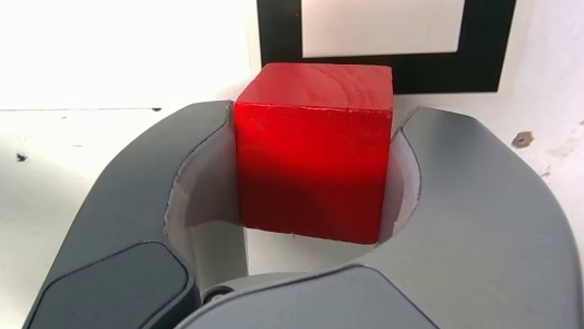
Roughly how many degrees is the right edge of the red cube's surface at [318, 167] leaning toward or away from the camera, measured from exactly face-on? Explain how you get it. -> Normal (right, down, forward): x=-0.17, y=0.41, z=-0.89
Result: 8° toward
